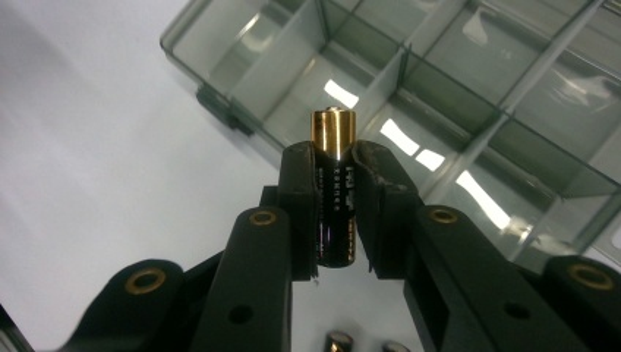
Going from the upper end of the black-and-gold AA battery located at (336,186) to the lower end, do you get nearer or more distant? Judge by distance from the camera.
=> More distant
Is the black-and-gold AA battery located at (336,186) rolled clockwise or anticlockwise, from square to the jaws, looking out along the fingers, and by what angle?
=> 3 degrees anticlockwise
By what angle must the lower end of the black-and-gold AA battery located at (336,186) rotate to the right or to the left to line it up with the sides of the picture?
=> Turn it 2 degrees to the left
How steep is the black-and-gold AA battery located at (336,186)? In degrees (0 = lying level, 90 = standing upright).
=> 18 degrees
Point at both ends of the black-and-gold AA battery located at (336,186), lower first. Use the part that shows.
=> (339,266) and (333,107)
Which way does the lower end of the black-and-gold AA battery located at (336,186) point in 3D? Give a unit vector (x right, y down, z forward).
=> x=0.05, y=0.98, z=0.16
